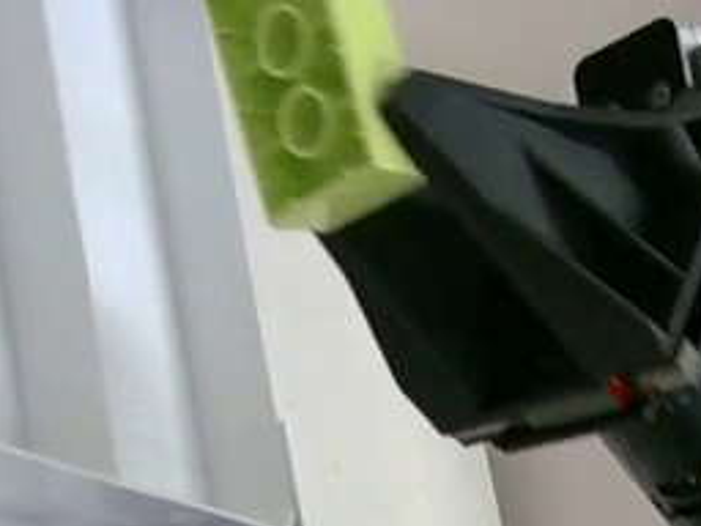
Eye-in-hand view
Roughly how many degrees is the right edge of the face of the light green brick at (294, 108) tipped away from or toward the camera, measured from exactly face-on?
toward by 38°
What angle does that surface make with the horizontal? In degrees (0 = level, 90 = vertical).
75°
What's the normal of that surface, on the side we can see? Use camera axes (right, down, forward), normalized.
(-0.59, 0.06, -0.81)
